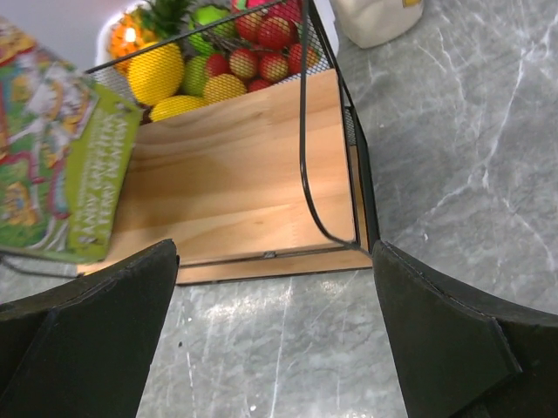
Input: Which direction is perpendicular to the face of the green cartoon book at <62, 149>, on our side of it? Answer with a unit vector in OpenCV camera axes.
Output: (0.82, 0.28, -0.50)
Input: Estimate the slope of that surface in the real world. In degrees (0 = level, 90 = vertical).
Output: 86 degrees
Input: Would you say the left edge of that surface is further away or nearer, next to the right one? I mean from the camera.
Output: nearer
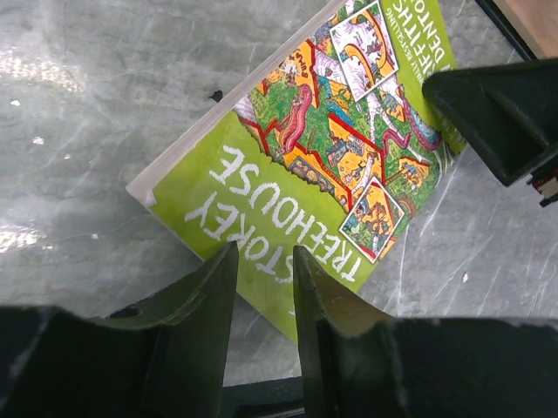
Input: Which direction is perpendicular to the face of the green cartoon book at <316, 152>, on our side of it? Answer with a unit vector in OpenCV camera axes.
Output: (0.53, 0.17, -0.83)
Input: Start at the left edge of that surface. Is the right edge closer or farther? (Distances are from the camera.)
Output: farther
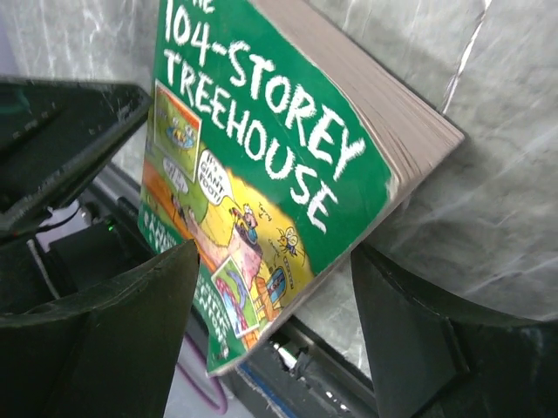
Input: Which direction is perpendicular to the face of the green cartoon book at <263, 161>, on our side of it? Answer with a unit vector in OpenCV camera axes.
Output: (-0.71, 0.29, -0.64)
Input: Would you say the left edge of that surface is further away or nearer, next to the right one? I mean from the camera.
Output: further away
